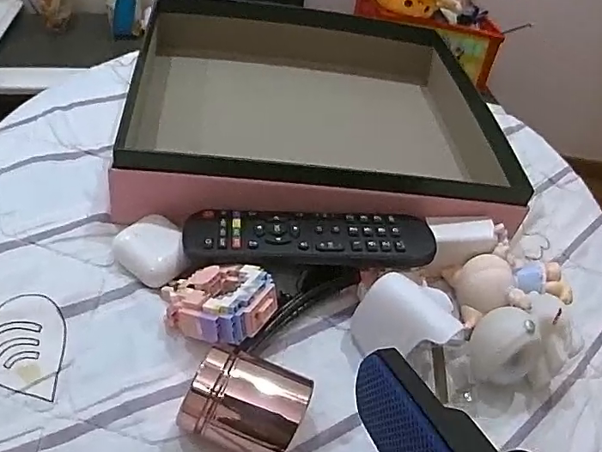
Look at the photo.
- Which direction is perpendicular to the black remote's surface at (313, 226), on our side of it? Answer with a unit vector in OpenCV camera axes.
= [0.11, -0.77, -0.62]
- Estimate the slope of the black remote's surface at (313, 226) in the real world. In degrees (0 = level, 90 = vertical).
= 9°
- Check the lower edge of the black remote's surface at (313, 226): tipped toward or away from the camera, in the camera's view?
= toward
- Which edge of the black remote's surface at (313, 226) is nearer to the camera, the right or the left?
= left
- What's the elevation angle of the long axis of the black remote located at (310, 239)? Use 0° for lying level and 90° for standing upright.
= 5°
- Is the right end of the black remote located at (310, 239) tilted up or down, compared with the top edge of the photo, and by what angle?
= down by 2°
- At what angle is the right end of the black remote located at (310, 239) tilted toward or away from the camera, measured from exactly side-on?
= away by 9°
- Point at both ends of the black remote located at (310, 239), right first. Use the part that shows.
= (436, 242) and (183, 235)
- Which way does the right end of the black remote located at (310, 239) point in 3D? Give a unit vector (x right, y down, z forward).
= [0.99, 0.03, 0.13]
